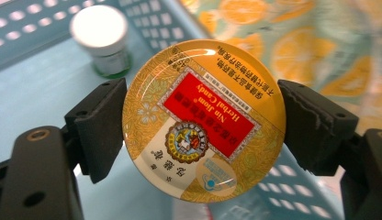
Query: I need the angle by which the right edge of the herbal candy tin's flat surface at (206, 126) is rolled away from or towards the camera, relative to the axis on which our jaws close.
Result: 1° away from the camera
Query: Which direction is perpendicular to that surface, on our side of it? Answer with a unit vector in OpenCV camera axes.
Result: x=0.04, y=-0.02, z=-1.00
